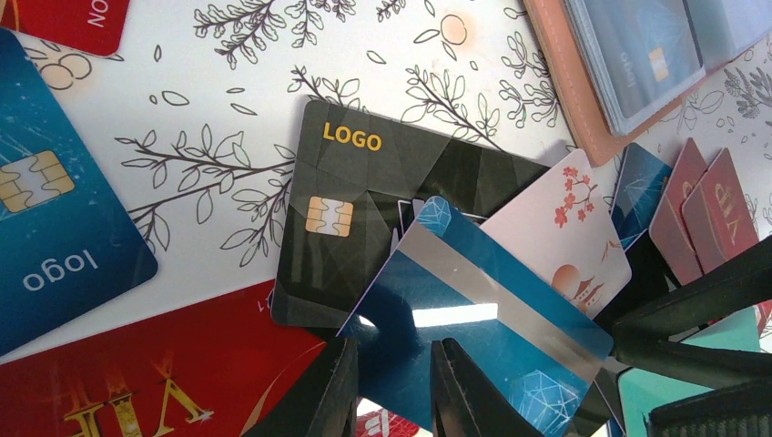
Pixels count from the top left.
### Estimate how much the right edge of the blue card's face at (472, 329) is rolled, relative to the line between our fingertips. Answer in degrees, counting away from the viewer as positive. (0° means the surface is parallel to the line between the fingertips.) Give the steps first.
Normal (right, down, forward): x=0.35, y=0.09, z=-0.93
Line between the fingertips: x=1.00, y=-0.01, z=-0.03
Result: 22

